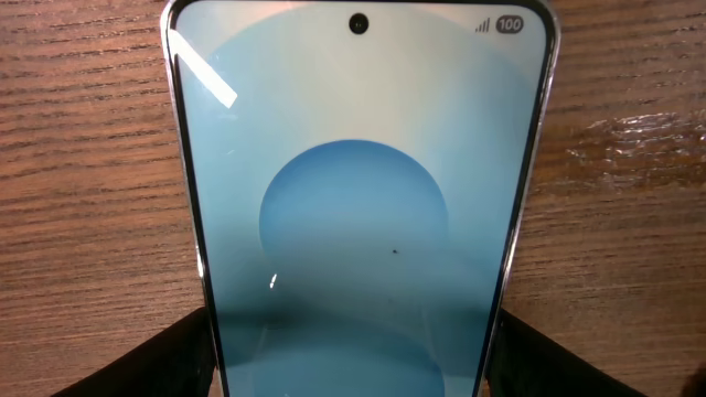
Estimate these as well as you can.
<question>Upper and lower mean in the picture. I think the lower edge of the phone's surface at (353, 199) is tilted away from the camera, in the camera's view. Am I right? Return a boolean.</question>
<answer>true</answer>
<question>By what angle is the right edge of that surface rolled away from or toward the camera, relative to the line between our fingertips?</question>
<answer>0 degrees</answer>
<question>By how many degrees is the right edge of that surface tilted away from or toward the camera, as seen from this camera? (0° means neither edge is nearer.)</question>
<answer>0 degrees</answer>
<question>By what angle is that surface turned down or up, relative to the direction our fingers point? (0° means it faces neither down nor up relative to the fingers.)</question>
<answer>up by 7 degrees</answer>
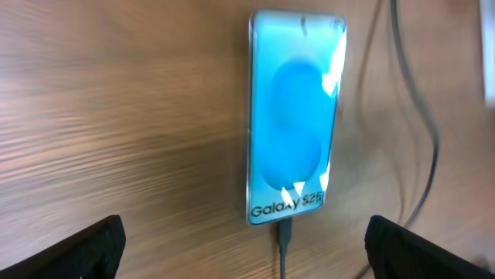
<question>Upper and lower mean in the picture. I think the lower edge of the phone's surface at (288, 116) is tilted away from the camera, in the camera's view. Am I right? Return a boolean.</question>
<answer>true</answer>
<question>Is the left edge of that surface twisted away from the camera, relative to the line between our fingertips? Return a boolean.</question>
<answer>false</answer>
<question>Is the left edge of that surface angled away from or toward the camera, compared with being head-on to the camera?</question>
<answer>toward</answer>
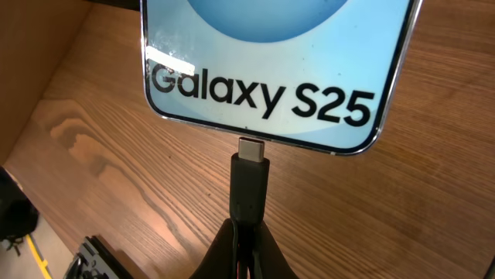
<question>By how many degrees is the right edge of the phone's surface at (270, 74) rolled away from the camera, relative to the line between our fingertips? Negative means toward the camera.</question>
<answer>-15</answer>
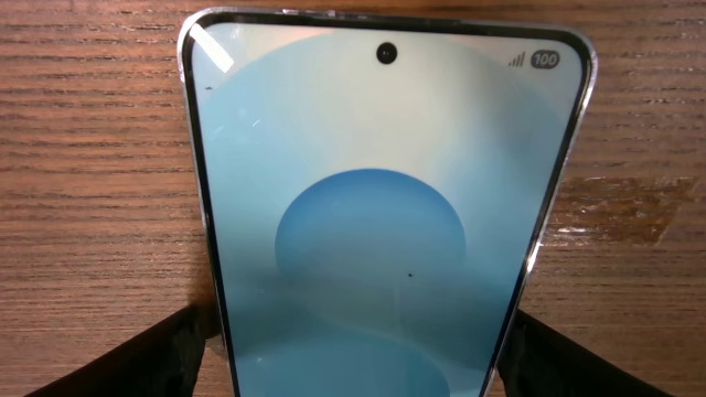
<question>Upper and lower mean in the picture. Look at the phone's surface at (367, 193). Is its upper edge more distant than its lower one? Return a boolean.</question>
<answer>false</answer>
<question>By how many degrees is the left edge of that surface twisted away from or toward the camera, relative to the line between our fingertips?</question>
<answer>0 degrees</answer>
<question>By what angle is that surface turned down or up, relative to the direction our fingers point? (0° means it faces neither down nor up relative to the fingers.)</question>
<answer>0 degrees</answer>
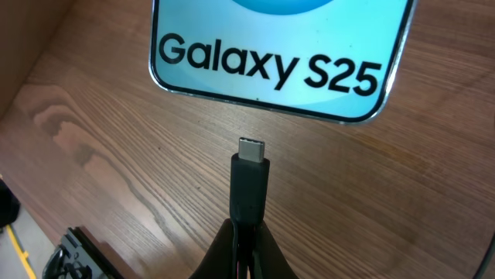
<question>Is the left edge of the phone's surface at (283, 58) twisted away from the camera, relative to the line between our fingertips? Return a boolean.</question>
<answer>true</answer>
